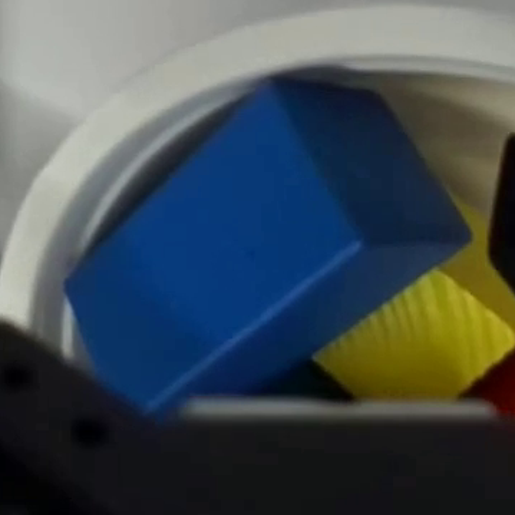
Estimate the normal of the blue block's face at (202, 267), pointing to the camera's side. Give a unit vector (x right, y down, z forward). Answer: [-0.45, -0.12, -0.89]
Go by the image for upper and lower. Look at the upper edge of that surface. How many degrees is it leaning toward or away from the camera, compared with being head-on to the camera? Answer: 8° away from the camera
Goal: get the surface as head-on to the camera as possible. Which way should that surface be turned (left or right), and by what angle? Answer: turn it 29° right
